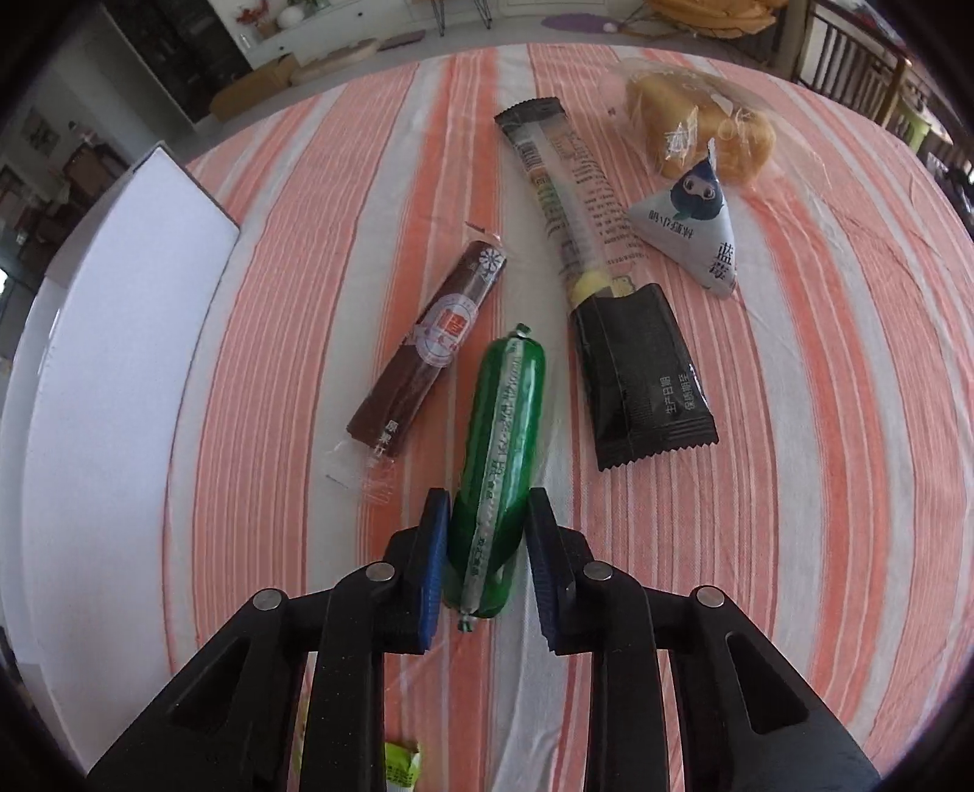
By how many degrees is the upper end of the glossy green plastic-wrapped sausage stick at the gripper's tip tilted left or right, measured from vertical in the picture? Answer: right by 10 degrees
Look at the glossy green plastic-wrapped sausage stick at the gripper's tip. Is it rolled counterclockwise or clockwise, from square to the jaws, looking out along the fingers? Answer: clockwise
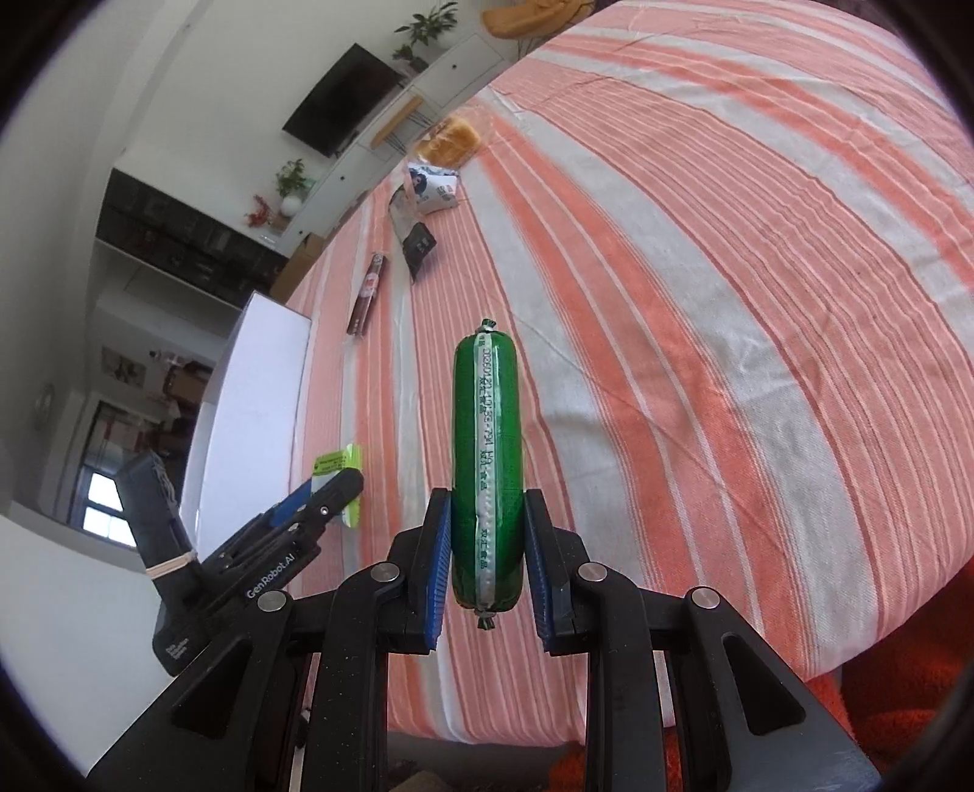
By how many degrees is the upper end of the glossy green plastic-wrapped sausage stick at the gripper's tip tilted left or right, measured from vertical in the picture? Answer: left by 2 degrees
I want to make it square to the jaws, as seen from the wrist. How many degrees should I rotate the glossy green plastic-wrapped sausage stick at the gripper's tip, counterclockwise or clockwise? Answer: turn it clockwise by 2 degrees
